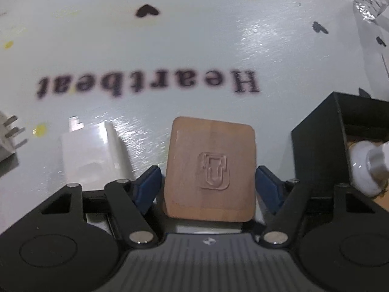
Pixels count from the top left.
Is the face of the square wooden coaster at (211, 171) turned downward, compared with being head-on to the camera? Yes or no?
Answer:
No.
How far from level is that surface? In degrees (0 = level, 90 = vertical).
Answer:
2°.
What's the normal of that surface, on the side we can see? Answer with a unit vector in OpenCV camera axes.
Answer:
x=0.06, y=-0.30, z=-0.95
